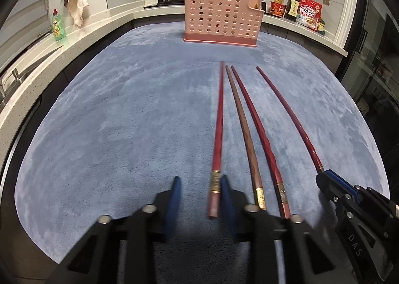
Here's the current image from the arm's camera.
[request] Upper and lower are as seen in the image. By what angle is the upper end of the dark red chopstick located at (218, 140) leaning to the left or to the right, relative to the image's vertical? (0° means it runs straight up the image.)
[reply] To the right by 4 degrees.
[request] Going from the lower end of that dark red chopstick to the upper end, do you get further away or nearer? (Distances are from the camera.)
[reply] Further away.
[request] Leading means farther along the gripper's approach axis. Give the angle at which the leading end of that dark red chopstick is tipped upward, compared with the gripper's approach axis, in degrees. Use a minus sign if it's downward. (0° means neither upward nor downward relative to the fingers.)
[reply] 40
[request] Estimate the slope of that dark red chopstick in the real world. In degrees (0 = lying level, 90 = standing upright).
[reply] 0 degrees.
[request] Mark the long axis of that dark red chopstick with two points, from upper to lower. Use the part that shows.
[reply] (221, 61) and (211, 218)
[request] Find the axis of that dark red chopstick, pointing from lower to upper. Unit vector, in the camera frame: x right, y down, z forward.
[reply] (0.12, -0.82, 0.56)
